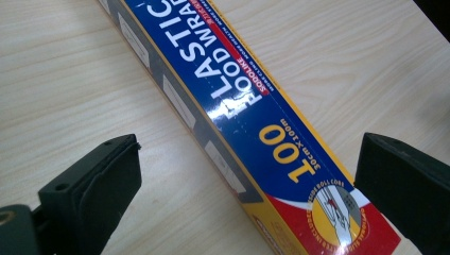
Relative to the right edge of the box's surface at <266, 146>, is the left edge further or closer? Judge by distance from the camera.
Closer.
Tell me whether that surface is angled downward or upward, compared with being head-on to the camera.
Up.
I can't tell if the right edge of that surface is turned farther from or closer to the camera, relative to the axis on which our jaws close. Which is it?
Farther.
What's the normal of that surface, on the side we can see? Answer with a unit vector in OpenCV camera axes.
[0.22, -0.30, -0.93]
